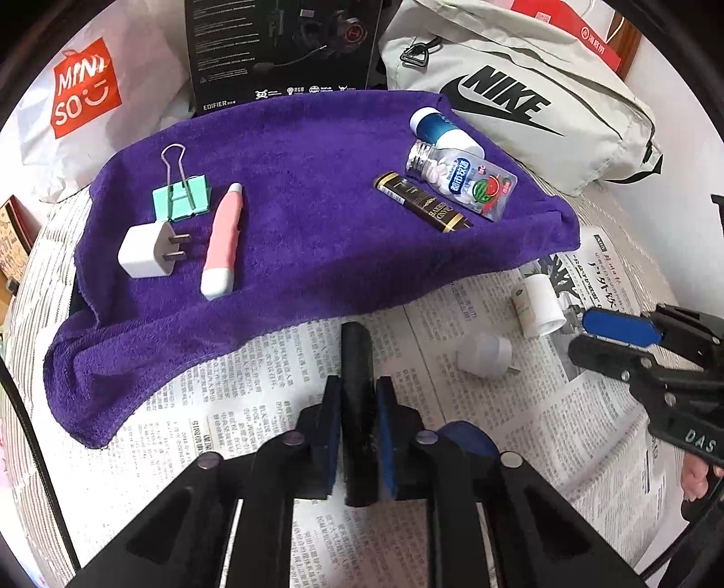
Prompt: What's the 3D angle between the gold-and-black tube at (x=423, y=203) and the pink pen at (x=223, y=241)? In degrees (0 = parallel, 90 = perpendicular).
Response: 41°.

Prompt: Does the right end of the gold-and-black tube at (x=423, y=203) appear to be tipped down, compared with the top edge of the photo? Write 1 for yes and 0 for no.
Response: 1

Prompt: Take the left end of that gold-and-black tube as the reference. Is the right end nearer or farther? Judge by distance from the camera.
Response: Nearer.

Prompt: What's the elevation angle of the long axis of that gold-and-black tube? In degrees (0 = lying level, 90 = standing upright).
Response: 2°.

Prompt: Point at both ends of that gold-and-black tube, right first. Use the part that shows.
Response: (x=468, y=234) and (x=377, y=175)

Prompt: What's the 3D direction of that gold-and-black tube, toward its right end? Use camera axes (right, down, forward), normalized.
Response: [0.76, 0.60, -0.24]

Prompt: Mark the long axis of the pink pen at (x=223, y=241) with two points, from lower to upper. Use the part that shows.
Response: (x=216, y=300) and (x=235, y=182)

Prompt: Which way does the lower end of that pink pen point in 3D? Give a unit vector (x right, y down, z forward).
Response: [0.16, 0.87, -0.47]

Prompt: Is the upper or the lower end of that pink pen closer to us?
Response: The lower end.

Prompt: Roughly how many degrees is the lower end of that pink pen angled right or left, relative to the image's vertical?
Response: 9° left.

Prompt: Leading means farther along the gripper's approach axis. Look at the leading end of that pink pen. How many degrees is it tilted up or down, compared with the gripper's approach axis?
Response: 50° up.

